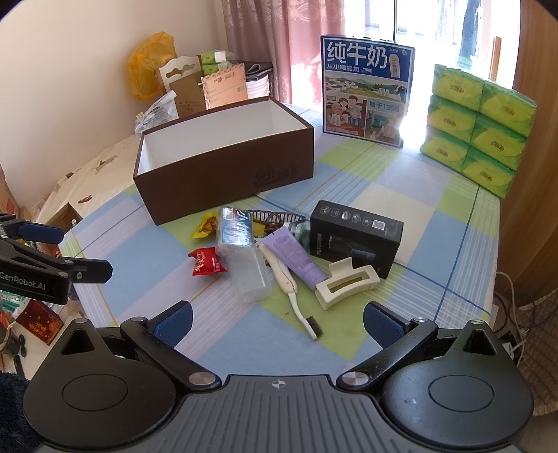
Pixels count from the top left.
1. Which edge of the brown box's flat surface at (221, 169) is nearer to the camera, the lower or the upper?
Upper
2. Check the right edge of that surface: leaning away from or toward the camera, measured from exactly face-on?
Away
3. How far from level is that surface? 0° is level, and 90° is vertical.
90°
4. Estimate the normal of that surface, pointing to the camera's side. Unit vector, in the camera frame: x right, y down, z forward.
x=0.36, y=0.65, z=-0.68
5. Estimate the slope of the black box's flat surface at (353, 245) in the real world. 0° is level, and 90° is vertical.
85°
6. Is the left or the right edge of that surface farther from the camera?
Left
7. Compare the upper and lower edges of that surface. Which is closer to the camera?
Upper
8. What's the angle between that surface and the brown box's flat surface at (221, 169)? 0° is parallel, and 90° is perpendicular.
48°
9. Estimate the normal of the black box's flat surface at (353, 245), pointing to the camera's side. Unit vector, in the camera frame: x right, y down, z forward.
x=-0.46, y=0.60, z=-0.66
